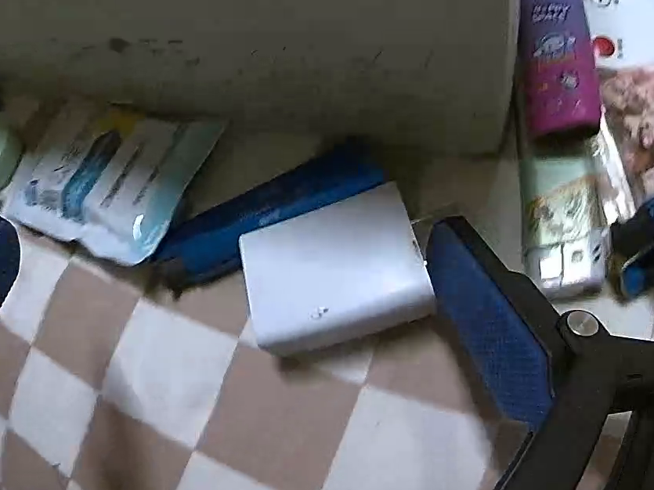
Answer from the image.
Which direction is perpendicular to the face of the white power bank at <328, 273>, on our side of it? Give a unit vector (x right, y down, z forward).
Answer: x=-0.26, y=-0.36, z=-0.89
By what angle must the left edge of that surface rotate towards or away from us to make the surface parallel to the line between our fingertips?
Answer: Turn it towards us by 25°
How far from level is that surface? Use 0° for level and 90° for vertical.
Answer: 5°
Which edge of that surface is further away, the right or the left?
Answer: Left
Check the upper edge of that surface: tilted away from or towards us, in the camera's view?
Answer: Away
